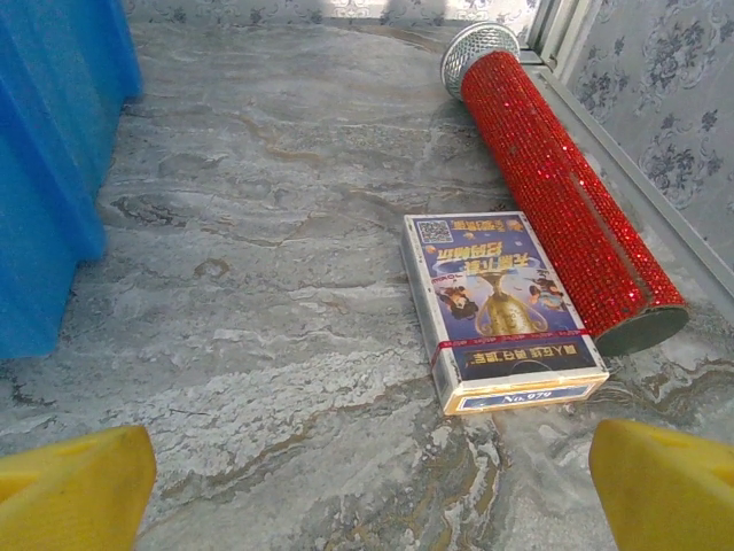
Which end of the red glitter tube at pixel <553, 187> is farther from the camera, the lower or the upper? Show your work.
Ends: upper <460, 33>; lower <648, 347>
Axis, lower to upper (right, down, forward): [-0.15, -0.79, 0.60]
Result: upper
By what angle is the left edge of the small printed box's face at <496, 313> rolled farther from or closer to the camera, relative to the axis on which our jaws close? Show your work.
Normal (right, down, forward): [0.08, -0.64, -0.77]
Line between the fingertips: [1.00, -0.02, -0.01]
Result: 6 deg closer
